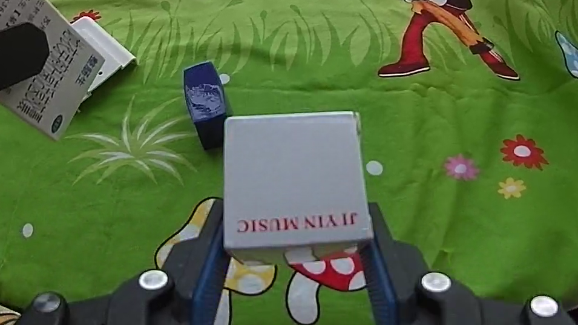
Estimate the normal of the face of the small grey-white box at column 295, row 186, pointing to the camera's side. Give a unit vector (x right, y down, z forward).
x=-0.06, y=-0.34, z=-0.94
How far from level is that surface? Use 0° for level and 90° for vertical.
11 degrees
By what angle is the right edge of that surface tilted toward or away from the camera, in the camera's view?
toward the camera by 3 degrees
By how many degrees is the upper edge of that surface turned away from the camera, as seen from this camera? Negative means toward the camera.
16
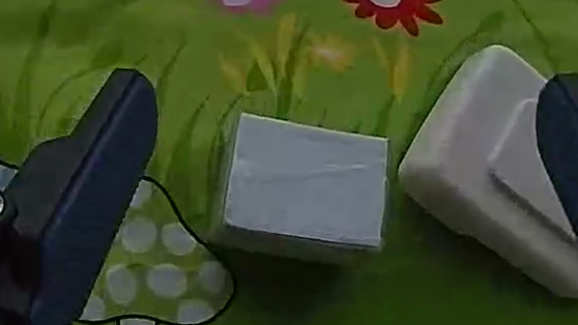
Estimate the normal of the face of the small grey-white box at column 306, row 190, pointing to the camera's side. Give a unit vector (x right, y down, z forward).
x=0.17, y=-0.23, z=-0.96
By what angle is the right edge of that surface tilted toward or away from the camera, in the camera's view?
away from the camera by 11 degrees
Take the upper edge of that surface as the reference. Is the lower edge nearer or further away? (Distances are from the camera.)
nearer
